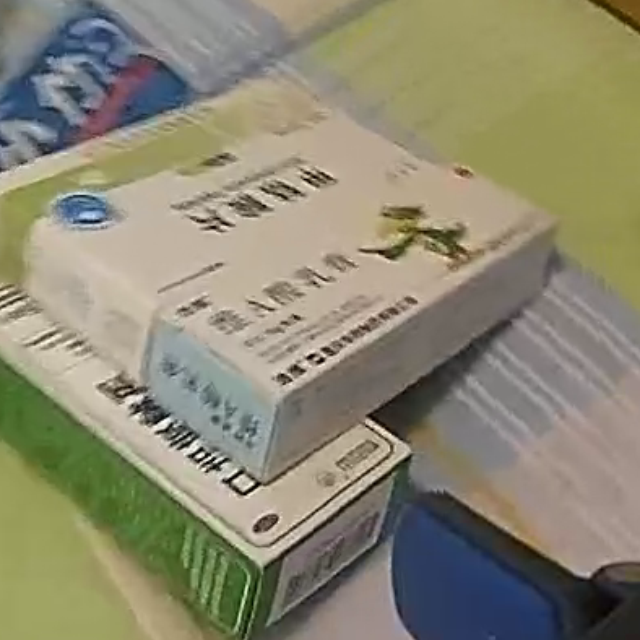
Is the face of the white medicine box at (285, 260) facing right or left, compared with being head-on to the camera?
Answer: Right.
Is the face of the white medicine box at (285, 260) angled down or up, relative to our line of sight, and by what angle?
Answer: Up by 57 deg.
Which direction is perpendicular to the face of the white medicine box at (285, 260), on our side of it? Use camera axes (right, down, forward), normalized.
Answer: [0.17, -0.80, -0.57]
